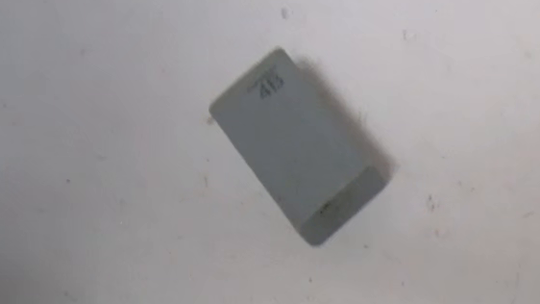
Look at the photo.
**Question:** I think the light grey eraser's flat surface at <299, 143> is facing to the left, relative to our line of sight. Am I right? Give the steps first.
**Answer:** Normal (right, down, forward): (-0.50, -0.53, -0.69)
Result: Yes.

